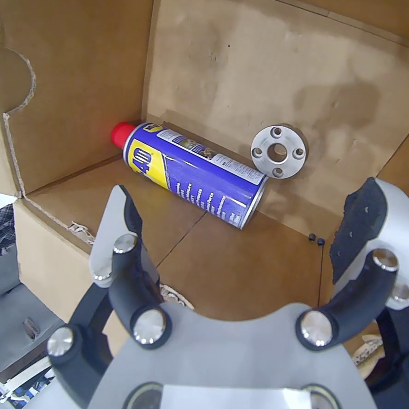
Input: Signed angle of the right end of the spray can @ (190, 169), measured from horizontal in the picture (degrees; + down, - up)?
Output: 29
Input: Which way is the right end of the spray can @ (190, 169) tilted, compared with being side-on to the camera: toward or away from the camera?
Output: toward
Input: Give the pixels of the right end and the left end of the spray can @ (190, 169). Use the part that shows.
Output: (256, 206) and (115, 126)
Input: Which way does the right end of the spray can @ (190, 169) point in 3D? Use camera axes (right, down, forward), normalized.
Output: (0.83, 0.50, -0.26)
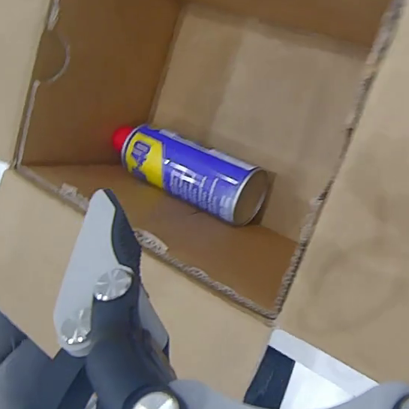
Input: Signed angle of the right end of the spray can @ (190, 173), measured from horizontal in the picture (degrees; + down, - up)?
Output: 25
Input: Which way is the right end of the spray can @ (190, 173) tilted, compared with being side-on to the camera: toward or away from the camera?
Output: toward
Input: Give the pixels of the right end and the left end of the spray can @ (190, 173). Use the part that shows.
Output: (261, 206) and (112, 137)
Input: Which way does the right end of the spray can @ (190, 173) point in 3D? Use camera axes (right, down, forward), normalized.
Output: (0.77, 0.40, -0.49)
